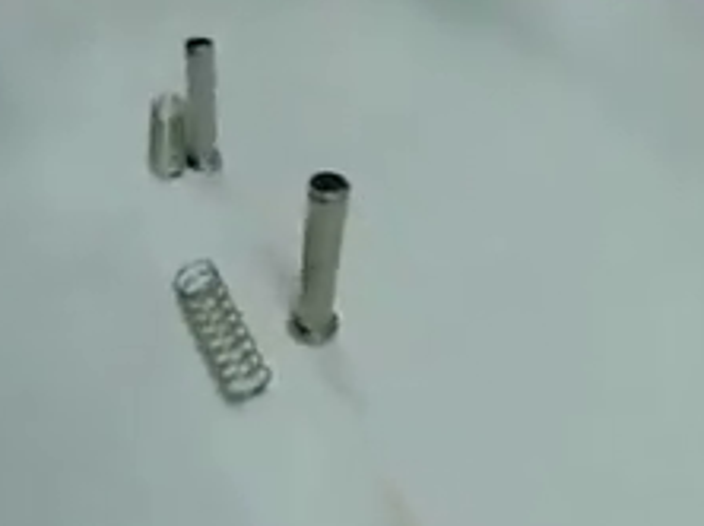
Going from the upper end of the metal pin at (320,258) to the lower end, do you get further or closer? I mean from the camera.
further
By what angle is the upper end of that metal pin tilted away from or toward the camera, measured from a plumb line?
1 degree toward the camera
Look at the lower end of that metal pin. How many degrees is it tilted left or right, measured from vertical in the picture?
6 degrees left
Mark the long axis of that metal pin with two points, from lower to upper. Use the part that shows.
(311,344) and (329,173)
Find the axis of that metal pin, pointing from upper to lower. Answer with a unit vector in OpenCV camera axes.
x=-0.12, y=0.75, z=0.65
